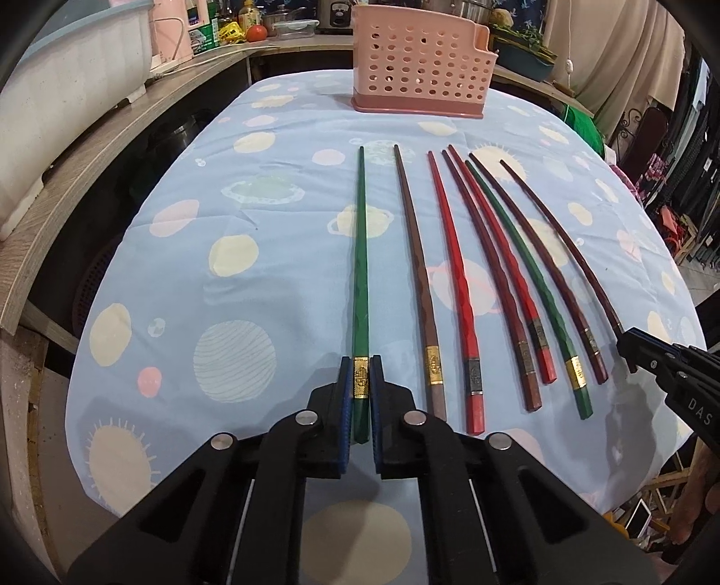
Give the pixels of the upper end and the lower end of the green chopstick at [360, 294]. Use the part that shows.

[361, 146] and [360, 443]

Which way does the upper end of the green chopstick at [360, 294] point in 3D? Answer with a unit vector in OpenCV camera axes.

x=0.00, y=-0.84, z=0.55

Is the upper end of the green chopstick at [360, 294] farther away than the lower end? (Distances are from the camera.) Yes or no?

yes

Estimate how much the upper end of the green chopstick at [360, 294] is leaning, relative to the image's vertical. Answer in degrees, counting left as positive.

0

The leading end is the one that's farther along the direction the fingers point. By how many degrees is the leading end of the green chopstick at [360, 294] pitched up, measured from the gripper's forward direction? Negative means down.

41

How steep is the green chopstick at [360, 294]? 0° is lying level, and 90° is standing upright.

2 degrees

